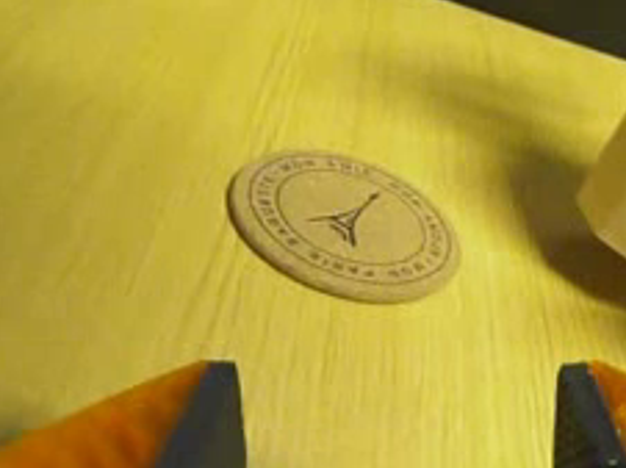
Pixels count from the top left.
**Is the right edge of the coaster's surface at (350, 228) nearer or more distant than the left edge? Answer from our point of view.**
More distant

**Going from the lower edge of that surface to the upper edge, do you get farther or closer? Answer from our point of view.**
Farther

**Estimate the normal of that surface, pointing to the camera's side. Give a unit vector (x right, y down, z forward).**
(0.32, -0.70, -0.64)

